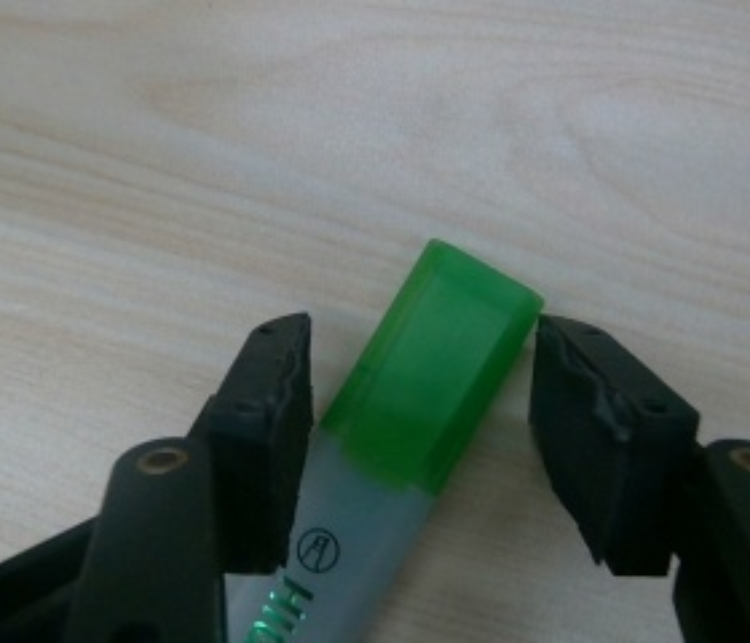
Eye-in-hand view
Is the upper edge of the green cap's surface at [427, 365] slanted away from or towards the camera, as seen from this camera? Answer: Away
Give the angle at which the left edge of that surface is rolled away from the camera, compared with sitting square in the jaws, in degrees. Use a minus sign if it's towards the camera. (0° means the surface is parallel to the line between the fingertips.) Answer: 4
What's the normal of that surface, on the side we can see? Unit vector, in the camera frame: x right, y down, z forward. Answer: [-0.06, -0.25, -0.97]
